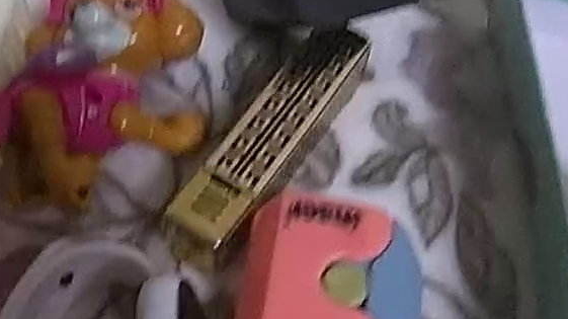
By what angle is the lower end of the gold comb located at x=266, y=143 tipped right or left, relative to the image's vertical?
39° left

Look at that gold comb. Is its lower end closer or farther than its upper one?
closer

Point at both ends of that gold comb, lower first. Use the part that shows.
x=175, y=255 and x=356, y=32

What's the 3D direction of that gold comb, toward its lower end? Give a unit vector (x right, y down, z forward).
[-0.53, 0.67, -0.52]

